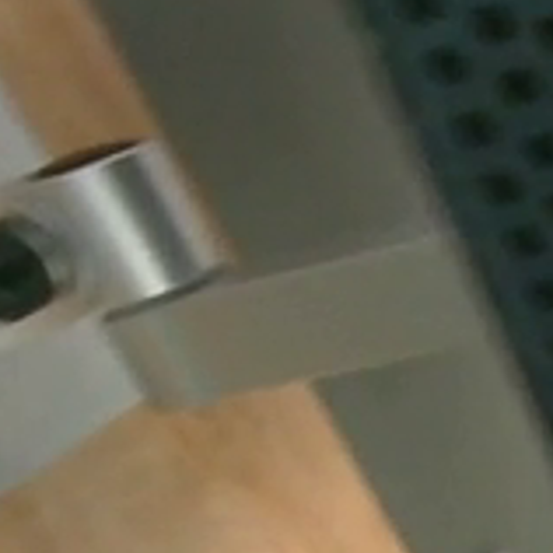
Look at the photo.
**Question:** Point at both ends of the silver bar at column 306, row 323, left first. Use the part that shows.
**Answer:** column 124, row 365 and column 475, row 284

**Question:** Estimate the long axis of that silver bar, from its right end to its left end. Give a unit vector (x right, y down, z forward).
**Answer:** x=-0.78, y=0.24, z=0.57

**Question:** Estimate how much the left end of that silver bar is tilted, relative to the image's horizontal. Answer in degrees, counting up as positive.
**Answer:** -13

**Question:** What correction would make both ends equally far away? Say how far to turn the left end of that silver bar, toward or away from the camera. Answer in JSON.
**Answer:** {"turn": "toward", "degrees": 35}

